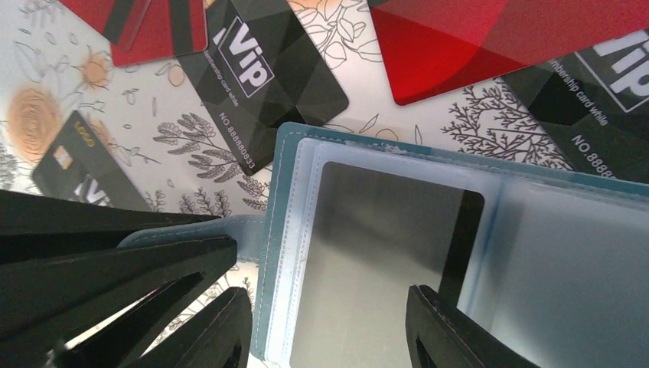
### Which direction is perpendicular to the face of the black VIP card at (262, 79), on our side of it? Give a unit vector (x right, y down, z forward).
[-0.31, 0.11, -0.95]

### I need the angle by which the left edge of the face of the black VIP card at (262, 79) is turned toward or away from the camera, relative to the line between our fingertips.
Away by 16°.

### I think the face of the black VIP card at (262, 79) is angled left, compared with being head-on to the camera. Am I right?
Yes.

